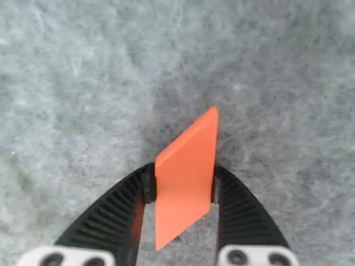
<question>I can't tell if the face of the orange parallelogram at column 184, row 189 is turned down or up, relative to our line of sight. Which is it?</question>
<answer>down</answer>
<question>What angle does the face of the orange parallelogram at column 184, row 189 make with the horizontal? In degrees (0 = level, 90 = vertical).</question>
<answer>3°</answer>
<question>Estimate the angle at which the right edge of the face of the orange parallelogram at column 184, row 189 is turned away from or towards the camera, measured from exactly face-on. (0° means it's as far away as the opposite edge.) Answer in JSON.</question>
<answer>{"direction": "away", "degrees": 4}</answer>
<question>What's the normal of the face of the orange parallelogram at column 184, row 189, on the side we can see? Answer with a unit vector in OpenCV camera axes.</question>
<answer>(0.03, 0.38, -0.92)</answer>
